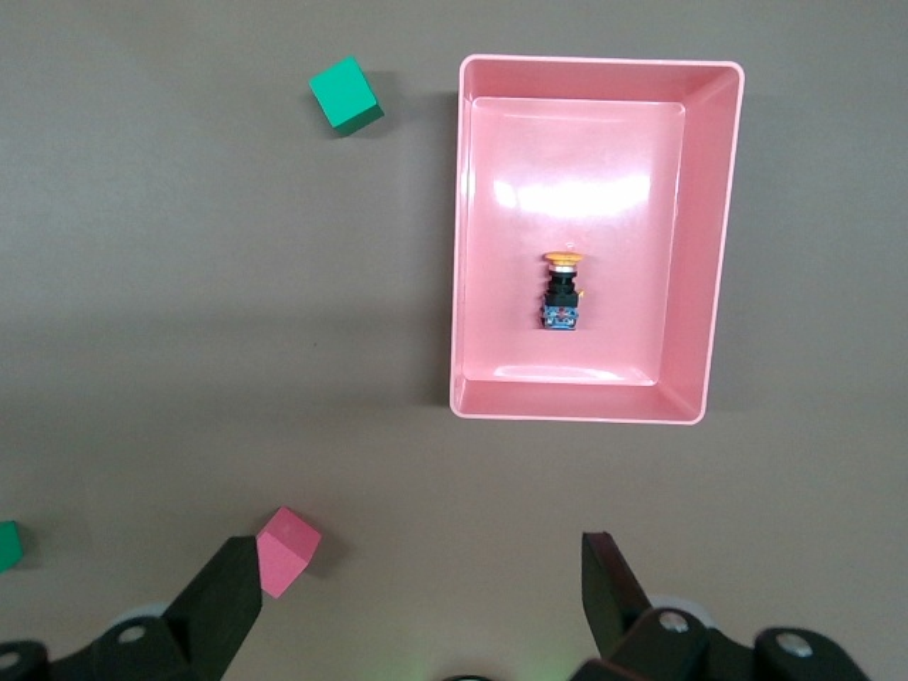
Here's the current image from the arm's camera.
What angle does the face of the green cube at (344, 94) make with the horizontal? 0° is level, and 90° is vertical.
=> 1 deg
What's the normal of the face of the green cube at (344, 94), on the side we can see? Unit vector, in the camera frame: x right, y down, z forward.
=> (-0.02, 0.22, -0.98)
